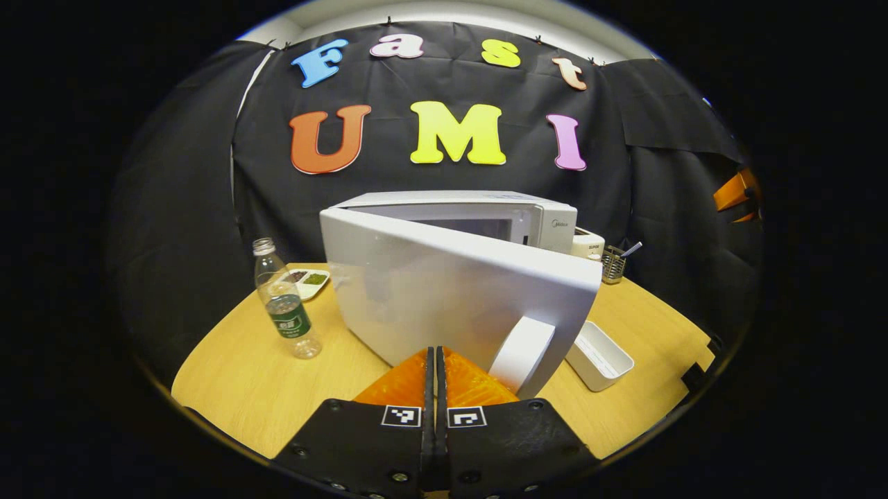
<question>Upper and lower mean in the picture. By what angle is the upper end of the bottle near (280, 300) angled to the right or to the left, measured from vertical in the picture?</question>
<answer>23 degrees left</answer>
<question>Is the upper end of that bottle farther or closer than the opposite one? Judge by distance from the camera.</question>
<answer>closer</answer>
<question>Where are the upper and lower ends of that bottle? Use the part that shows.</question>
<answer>(261, 238) and (311, 358)</answer>
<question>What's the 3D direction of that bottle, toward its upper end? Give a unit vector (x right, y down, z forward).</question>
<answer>[-0.10, -0.96, -0.25]</answer>
